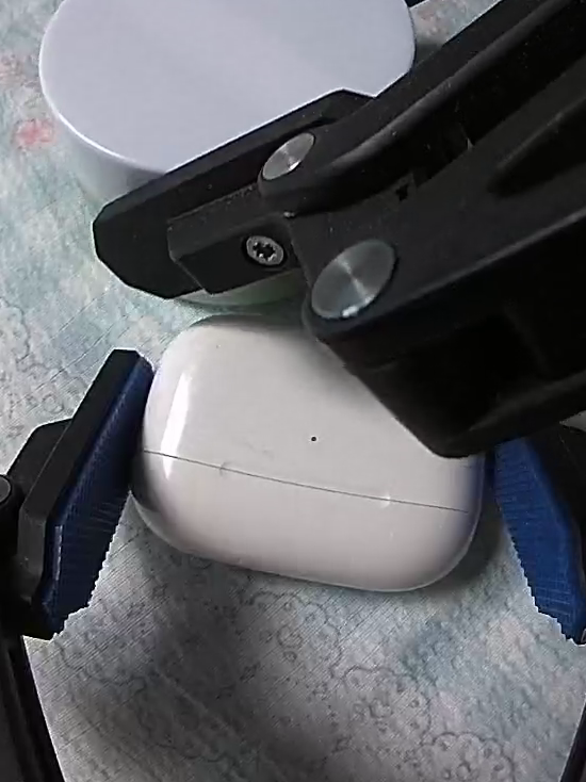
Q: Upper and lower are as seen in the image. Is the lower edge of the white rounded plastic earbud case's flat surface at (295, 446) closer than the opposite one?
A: Yes.
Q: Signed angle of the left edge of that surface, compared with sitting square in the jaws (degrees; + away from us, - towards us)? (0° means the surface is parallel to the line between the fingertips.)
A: -1
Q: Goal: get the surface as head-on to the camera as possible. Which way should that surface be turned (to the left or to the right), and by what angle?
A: Turn it 1° to the left.
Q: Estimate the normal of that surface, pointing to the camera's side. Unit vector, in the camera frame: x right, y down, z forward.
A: (0.01, -0.28, -0.96)
